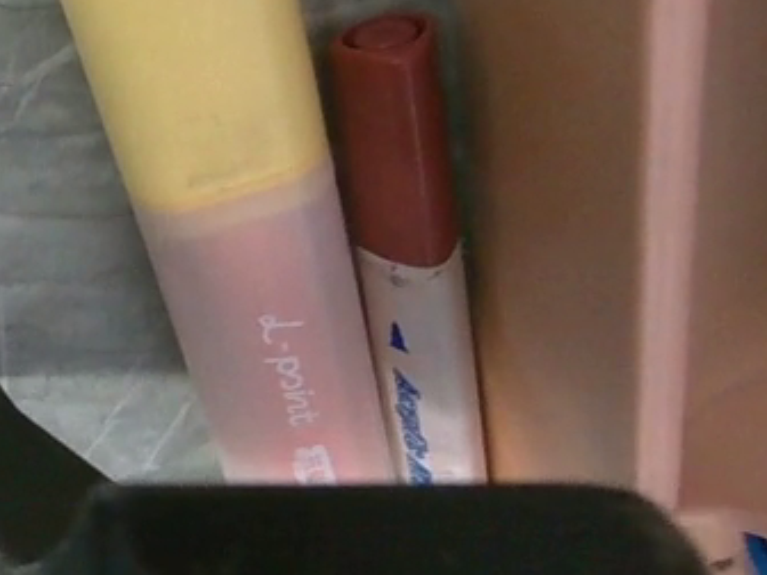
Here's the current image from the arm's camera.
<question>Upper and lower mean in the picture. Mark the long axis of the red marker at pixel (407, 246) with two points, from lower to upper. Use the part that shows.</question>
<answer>(442, 482) and (371, 18)</answer>
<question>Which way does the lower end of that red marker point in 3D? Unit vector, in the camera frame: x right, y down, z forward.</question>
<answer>[0.11, 0.79, 0.61]</answer>
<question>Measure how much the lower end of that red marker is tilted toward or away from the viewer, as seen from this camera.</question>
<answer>away from the viewer by 37°</answer>
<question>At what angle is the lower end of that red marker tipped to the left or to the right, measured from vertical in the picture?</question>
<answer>to the right by 9°</answer>
